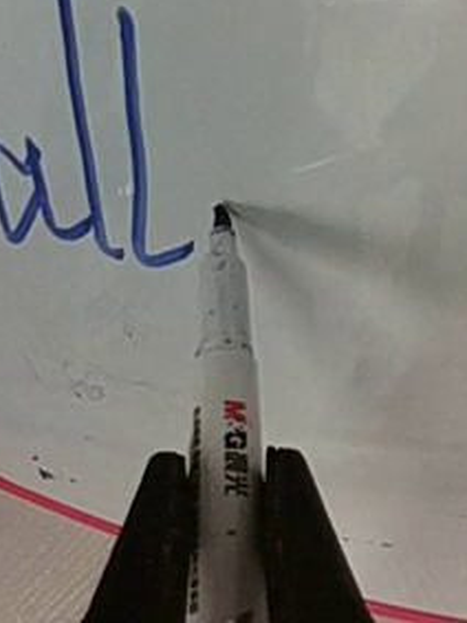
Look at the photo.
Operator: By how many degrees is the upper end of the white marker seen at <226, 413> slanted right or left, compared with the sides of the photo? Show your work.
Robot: Ends: upper <223, 205>; lower <229, 622>
Result: 1° left
